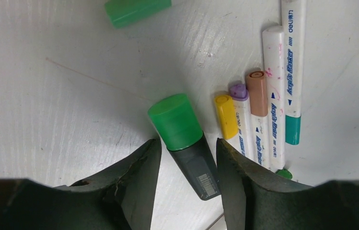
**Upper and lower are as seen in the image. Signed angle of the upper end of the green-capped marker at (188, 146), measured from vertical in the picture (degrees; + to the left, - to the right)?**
25

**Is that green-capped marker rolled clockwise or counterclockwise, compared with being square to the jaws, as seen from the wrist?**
Counterclockwise.

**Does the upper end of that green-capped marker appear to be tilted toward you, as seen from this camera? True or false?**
True.

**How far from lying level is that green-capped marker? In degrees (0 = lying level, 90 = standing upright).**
1 deg.

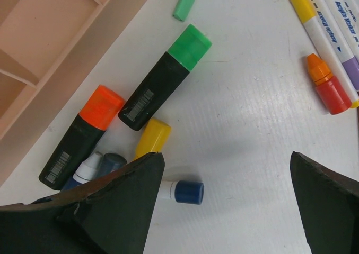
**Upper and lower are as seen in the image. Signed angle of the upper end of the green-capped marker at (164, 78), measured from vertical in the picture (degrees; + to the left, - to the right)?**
-39

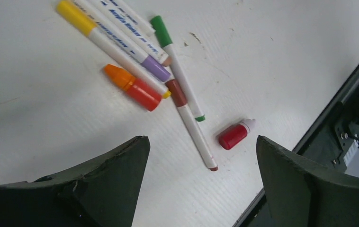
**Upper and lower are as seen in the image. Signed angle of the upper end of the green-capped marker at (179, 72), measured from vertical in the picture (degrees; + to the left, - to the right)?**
24

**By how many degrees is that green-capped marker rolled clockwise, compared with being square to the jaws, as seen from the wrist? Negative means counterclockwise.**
-27

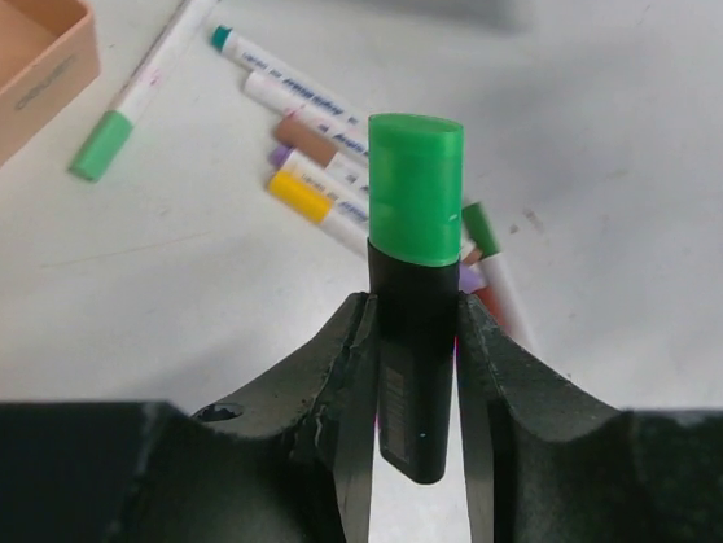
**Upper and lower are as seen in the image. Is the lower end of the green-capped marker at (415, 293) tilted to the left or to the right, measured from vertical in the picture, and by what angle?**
To the left by 1 deg.

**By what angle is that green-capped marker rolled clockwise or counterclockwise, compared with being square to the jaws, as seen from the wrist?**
Clockwise by 2 deg.

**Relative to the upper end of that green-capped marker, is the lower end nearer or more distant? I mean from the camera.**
More distant.

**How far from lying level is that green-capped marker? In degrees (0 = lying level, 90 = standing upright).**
37 deg.

